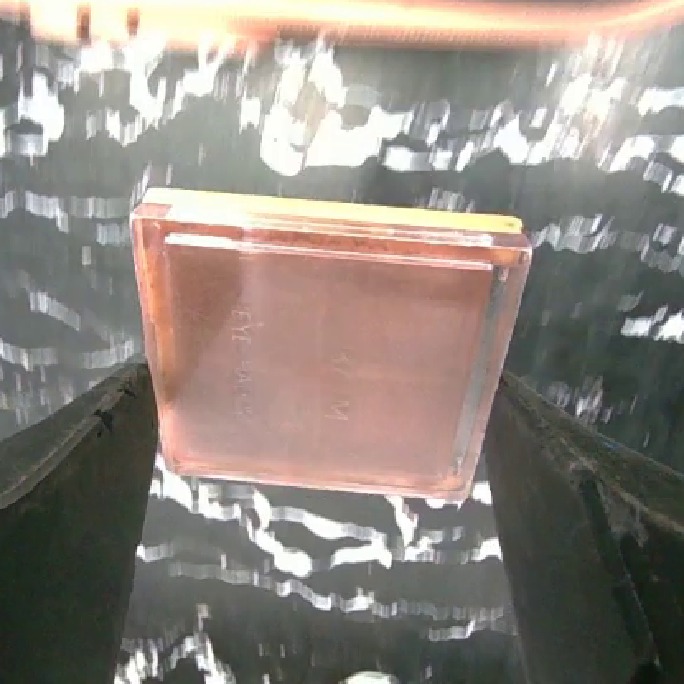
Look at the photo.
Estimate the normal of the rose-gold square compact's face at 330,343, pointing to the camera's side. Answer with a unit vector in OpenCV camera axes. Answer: [-0.05, 0.61, -0.79]
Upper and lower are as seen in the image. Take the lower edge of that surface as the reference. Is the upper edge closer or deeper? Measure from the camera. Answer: Closer.
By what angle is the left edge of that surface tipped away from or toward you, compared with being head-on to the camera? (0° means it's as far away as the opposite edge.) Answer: Away by 4 degrees.
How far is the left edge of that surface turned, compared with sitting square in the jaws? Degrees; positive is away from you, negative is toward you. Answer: 3
